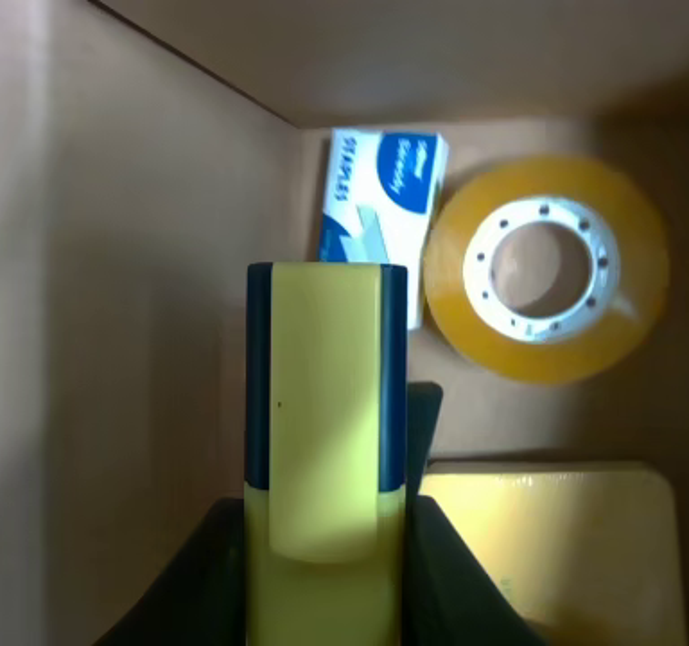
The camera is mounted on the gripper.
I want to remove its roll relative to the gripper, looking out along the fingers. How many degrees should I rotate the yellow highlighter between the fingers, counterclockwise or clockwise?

turn it CW by 1 degree

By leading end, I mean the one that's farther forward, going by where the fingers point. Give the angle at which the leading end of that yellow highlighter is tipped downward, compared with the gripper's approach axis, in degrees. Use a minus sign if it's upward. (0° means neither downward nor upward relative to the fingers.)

-60

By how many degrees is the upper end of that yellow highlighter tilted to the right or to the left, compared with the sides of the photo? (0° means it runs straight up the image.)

0 degrees

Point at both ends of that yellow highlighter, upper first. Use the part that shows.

x=324, y=264 and x=326, y=645

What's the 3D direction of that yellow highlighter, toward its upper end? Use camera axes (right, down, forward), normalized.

x=-0.01, y=-1.00, z=0.07

